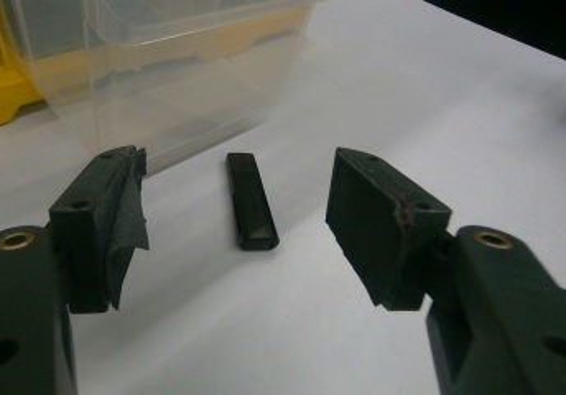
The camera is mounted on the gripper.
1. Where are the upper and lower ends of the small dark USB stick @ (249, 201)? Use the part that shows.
(239, 151) and (260, 251)
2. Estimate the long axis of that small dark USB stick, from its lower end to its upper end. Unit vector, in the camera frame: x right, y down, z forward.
(-0.22, -0.76, 0.62)
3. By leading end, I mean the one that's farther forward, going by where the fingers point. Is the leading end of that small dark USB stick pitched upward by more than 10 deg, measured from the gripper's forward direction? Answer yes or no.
Yes
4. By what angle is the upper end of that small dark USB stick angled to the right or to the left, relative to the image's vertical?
12 deg left
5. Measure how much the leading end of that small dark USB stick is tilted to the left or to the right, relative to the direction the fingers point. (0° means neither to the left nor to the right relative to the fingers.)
7 deg left
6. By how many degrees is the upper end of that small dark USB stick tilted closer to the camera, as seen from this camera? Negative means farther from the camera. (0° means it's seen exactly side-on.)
-40
